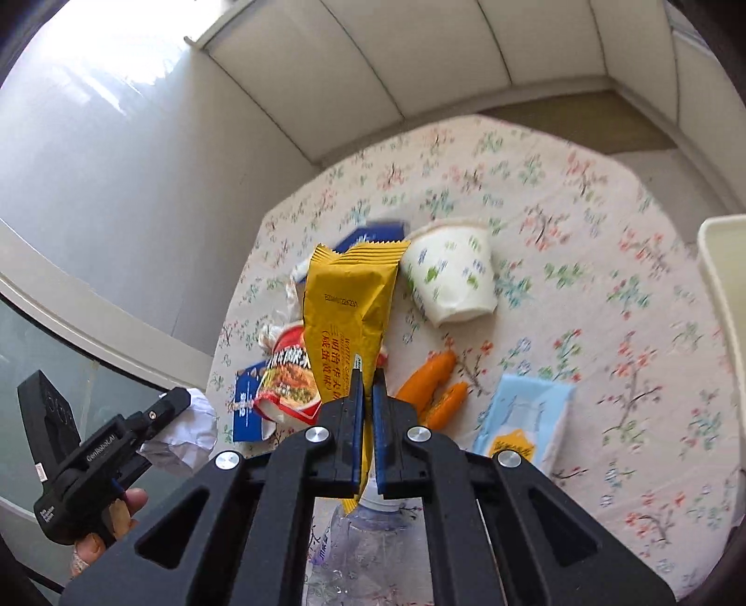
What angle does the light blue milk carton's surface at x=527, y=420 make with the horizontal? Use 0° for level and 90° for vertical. 5 deg.
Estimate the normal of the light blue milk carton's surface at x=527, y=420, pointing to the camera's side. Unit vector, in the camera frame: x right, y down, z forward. x=-0.56, y=-0.46, z=-0.69
